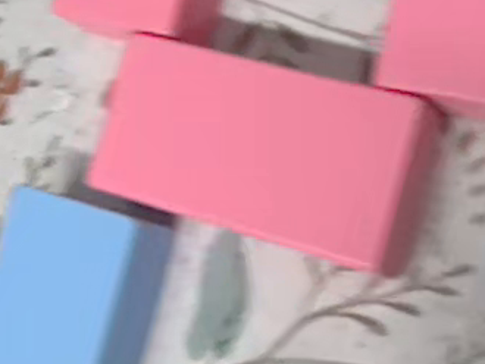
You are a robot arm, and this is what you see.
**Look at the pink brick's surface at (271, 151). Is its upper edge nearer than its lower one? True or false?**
false

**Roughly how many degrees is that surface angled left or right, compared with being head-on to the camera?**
left by 25°

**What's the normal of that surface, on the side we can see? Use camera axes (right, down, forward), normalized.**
(-0.44, -0.17, -0.88)

